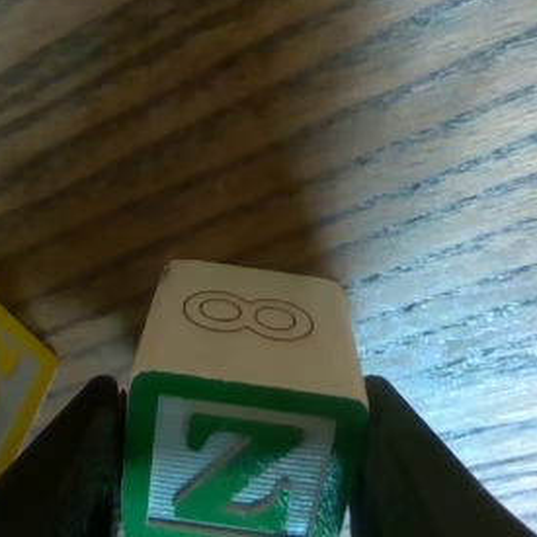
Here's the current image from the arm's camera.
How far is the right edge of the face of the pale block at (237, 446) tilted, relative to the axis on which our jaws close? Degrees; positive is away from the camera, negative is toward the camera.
-4
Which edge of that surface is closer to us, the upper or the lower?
Upper
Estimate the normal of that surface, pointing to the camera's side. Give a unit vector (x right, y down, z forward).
x=0.00, y=0.33, z=-0.94
